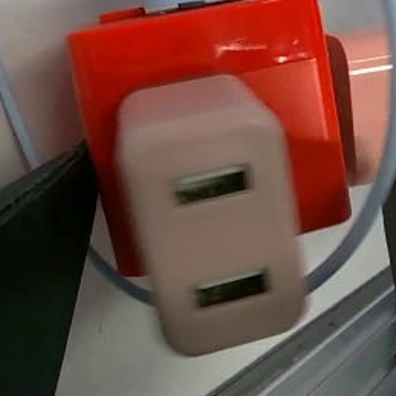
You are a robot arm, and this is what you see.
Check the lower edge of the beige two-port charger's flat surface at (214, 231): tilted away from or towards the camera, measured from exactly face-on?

away

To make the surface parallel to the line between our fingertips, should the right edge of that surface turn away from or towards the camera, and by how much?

turn it towards the camera by 6 degrees

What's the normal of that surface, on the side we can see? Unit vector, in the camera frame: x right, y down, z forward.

x=-0.01, y=0.29, z=-0.96

